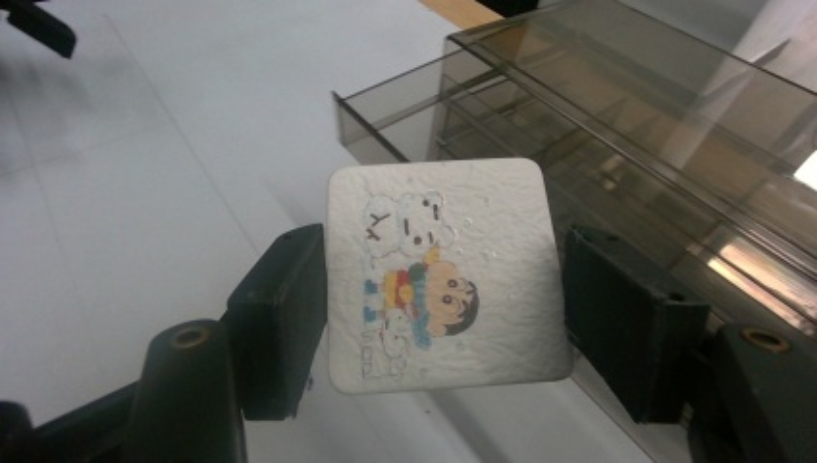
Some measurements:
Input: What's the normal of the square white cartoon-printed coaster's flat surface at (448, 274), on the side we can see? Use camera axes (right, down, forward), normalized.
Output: x=0.00, y=-0.32, z=-0.95
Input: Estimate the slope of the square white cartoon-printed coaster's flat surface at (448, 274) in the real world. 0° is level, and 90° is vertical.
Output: 19 deg
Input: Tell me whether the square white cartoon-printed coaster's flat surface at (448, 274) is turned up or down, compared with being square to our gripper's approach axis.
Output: up
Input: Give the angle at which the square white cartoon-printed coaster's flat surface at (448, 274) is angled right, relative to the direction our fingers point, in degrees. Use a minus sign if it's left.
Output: -1
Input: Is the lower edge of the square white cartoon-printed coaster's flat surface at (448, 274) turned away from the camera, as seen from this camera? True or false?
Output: false
